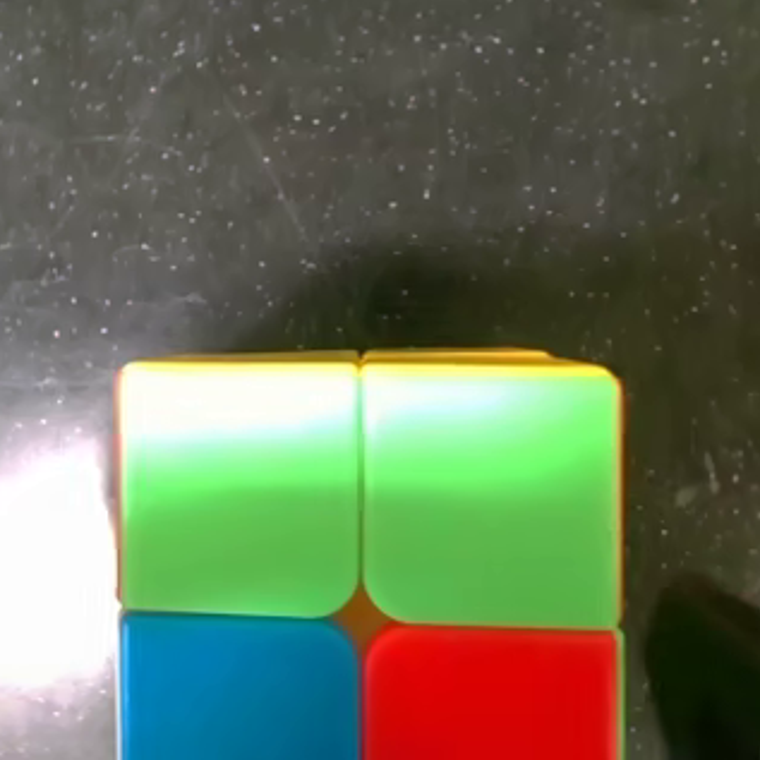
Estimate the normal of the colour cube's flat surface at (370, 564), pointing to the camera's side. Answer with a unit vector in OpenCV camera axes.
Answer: [0.01, 0.05, -1.00]
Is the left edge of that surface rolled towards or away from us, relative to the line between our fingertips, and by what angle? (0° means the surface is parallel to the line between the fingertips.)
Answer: away by 5 degrees
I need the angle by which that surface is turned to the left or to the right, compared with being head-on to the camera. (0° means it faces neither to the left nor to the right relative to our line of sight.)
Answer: 0 degrees
